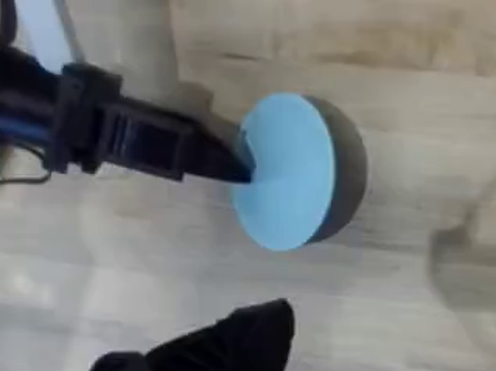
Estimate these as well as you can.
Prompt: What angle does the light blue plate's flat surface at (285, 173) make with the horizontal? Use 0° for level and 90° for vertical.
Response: 23 deg

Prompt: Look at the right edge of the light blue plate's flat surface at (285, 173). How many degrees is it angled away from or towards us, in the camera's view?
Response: towards by 46 deg

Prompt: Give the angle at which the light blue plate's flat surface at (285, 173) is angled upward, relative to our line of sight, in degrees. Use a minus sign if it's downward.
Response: 4

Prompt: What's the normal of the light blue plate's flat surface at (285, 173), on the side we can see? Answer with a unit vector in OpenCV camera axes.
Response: x=-0.76, y=-0.03, z=-0.65

